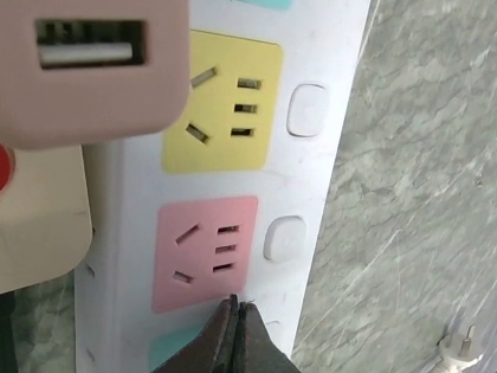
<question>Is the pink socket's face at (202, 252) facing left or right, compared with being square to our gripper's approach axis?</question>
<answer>Right.</answer>
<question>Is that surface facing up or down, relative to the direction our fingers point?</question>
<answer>Up.</answer>
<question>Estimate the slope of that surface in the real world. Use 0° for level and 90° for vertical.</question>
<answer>1 degree.</answer>
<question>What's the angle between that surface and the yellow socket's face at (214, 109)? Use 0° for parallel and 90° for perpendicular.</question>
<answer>0 degrees.</answer>
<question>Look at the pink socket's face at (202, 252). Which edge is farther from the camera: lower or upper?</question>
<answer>The lower edge.</answer>
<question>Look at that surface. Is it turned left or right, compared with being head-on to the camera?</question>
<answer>Right.</answer>
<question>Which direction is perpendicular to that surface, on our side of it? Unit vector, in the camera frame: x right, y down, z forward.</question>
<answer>x=0.63, y=0.30, z=-0.72</answer>
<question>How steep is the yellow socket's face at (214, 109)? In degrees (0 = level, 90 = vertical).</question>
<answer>1 degree.</answer>
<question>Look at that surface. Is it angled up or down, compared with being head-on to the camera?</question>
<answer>Down.</answer>
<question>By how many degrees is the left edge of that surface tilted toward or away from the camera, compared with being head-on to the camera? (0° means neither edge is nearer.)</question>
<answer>36 degrees toward the camera.</answer>
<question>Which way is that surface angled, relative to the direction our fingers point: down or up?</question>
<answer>Up.</answer>
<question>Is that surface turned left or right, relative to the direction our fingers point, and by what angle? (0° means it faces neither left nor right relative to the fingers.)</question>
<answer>42 degrees right.</answer>
